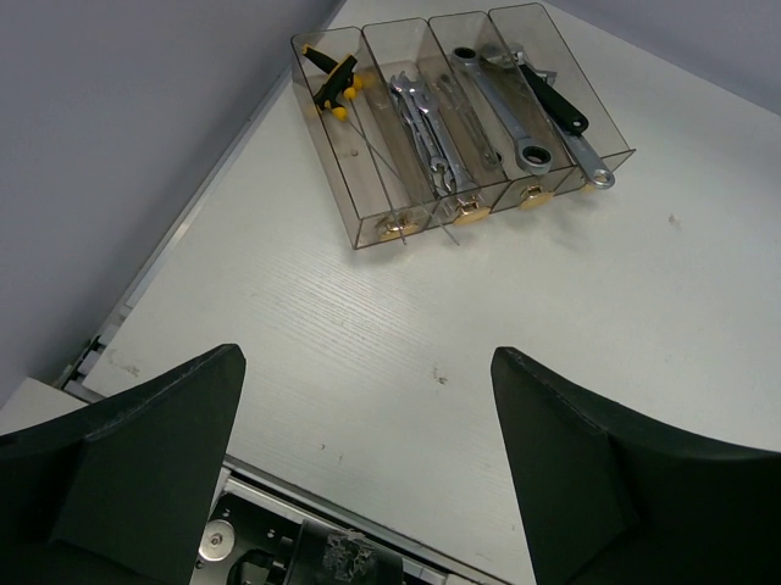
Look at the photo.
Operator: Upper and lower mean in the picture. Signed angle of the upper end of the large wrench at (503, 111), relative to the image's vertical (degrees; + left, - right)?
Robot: 34
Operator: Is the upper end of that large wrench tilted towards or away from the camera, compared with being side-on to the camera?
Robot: away
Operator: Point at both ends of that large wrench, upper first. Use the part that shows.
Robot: (458, 46) and (545, 173)
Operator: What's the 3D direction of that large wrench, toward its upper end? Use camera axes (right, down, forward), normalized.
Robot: x=-0.23, y=-0.77, z=0.59
